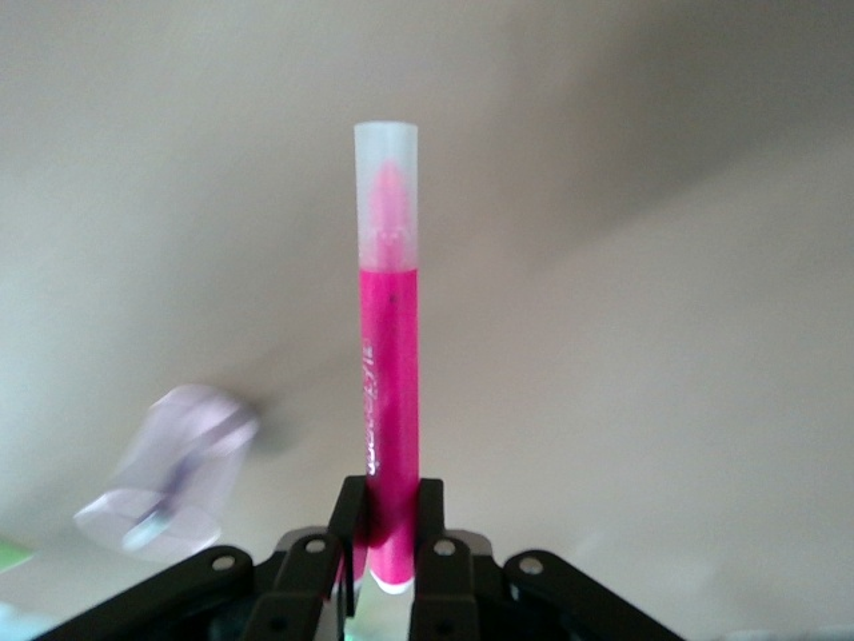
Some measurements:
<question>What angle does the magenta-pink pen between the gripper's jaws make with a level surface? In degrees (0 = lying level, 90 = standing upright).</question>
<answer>33°</answer>
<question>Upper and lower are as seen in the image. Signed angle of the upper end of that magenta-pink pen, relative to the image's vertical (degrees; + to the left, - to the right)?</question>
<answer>1</answer>
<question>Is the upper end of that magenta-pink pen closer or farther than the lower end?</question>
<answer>closer</answer>
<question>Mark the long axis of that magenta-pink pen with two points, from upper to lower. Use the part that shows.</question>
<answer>(386, 122) and (393, 592)</answer>
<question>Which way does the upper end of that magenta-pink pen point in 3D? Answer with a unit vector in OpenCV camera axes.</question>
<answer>(0.00, -0.98, -0.19)</answer>
